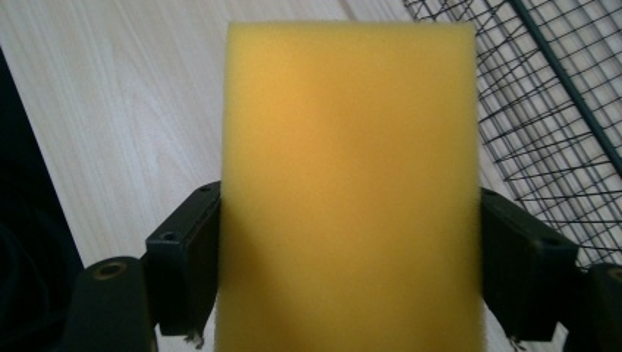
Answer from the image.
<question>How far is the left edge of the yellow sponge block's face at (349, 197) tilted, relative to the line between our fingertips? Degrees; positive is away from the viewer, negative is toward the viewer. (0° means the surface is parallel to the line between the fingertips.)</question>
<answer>1</answer>
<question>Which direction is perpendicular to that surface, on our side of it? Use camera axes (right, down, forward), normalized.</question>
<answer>(0.00, -0.05, -1.00)</answer>
